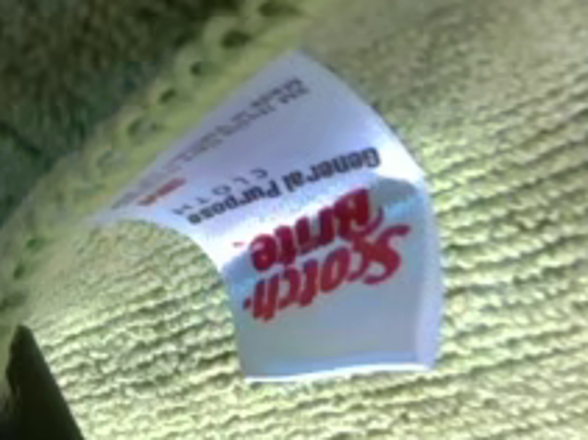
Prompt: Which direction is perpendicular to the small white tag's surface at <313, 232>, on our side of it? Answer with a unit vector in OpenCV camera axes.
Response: [0.07, 0.65, -0.76]

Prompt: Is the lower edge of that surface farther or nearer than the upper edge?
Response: farther

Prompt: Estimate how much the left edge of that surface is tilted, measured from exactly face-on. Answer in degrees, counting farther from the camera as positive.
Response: -7

